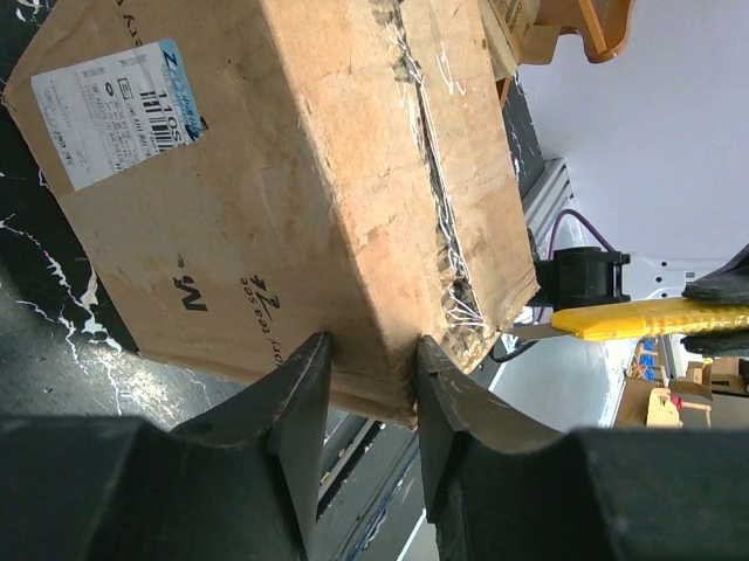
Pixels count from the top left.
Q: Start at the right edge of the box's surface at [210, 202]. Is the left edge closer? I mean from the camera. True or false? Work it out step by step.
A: Normal (right, down, forward): [-0.60, 0.42, -0.68]
Result: false
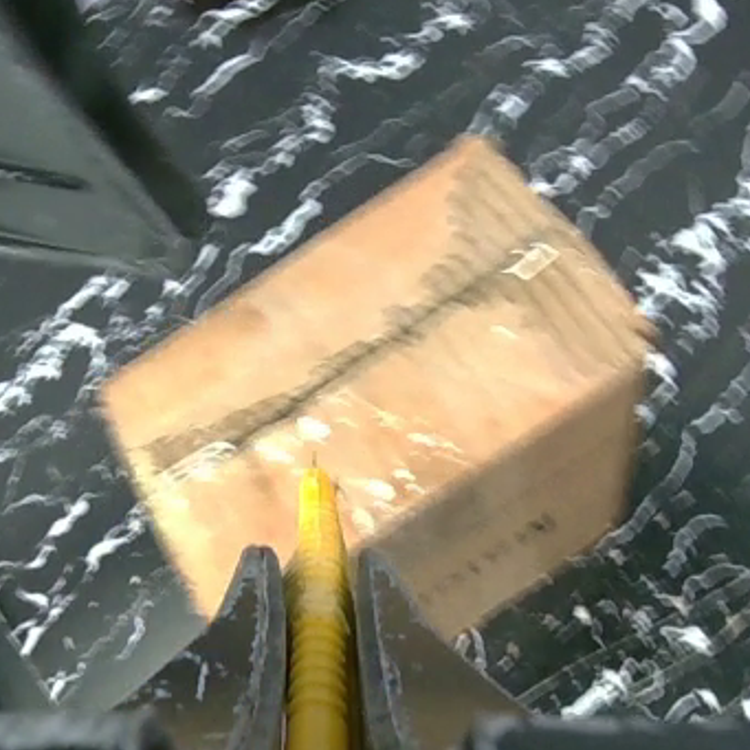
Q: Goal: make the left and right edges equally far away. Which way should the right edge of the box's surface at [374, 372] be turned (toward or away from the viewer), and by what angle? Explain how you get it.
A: Normal (right, down, forward): [-0.19, -0.41, -0.89]
Result: turn it 12 deg away from the viewer
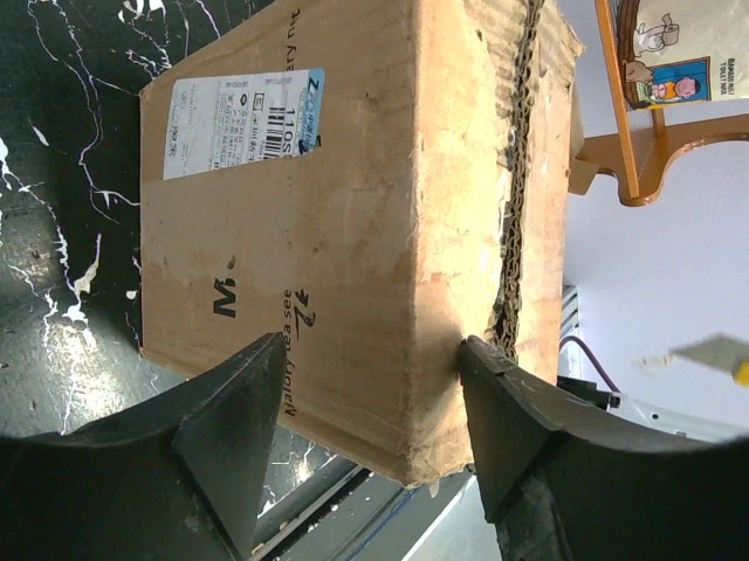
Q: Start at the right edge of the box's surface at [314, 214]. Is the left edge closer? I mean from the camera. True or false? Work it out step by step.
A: Normal (right, down, forward): [-0.69, 0.03, -0.73]
Result: false
